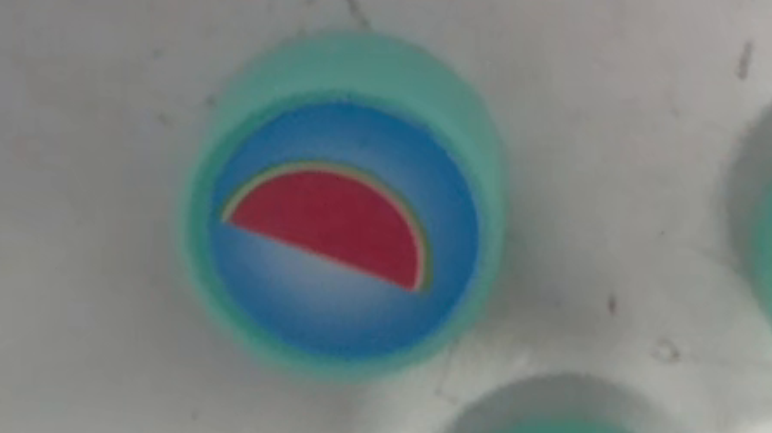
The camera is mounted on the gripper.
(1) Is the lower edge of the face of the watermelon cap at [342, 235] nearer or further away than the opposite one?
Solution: further away
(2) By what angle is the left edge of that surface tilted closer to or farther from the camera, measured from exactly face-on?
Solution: 8° farther
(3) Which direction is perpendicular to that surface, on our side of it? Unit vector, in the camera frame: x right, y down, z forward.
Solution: x=-0.09, y=0.49, z=-0.87
